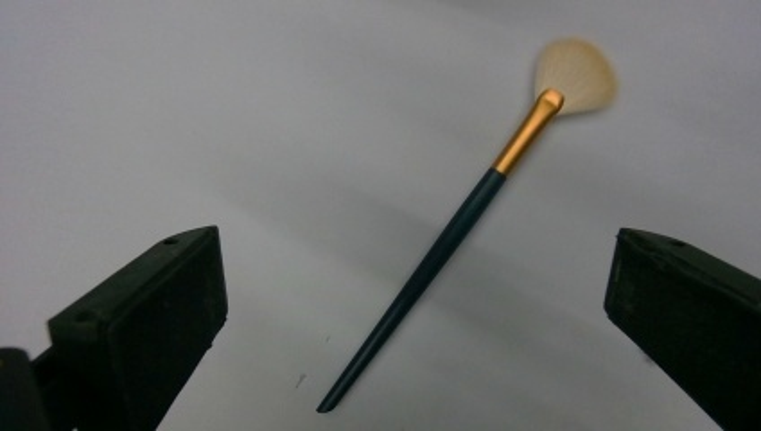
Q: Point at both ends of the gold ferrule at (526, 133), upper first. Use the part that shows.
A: (558, 91) and (497, 171)
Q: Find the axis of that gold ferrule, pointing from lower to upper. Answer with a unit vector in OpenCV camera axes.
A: x=0.60, y=-0.80, z=-0.04
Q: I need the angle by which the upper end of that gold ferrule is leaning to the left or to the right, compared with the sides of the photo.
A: 37 degrees to the right
